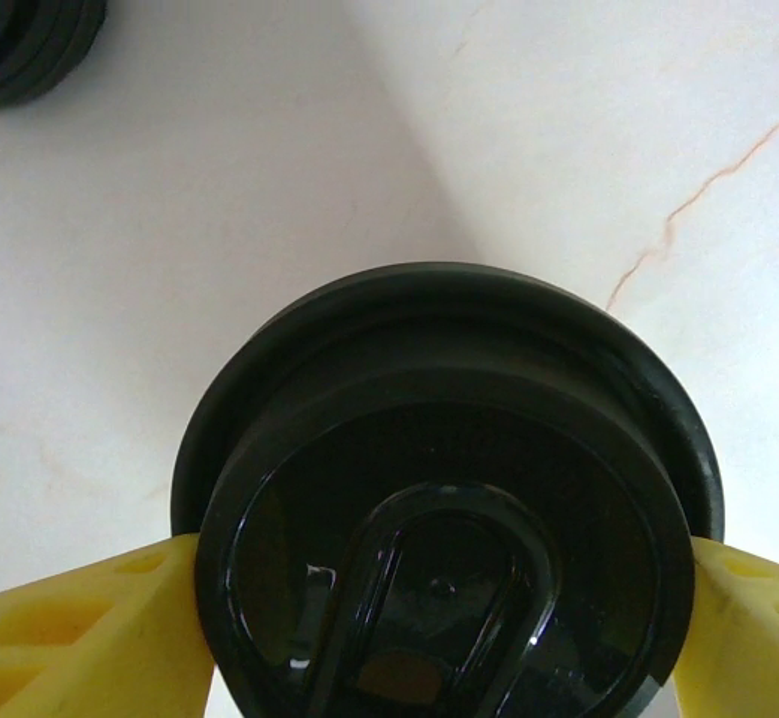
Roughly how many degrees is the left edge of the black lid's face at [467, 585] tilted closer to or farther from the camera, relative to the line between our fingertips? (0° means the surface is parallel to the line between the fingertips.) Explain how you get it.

Normal (right, down, forward): [-0.09, 0.27, -0.96]
Line between the fingertips: [1.00, 0.01, -0.09]
Result: 0°.

